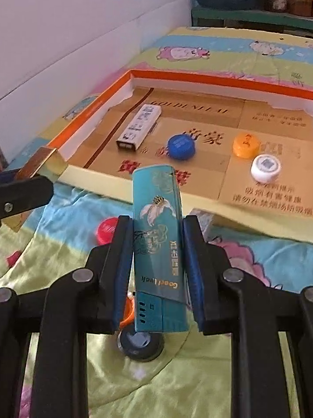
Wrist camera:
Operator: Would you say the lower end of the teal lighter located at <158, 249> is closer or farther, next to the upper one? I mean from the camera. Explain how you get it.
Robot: Ends: lower <161, 332>; upper <155, 165>
Axis, upper to lower (right, down, forward): (0.03, 0.92, -0.39)
Result: Closer
